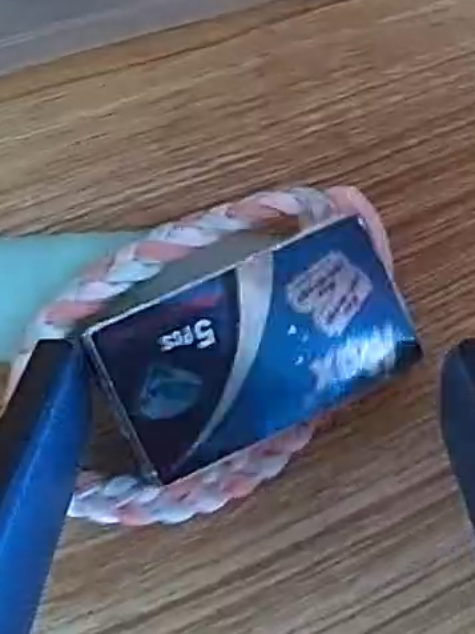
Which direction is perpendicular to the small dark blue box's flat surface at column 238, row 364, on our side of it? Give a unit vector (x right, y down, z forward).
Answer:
x=0.23, y=0.07, z=-0.97
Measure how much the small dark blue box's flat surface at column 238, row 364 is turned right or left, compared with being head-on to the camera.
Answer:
right by 13 degrees
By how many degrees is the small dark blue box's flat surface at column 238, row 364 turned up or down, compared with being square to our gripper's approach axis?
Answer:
up by 23 degrees
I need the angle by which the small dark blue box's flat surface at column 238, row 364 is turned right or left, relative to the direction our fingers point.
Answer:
right by 15 degrees
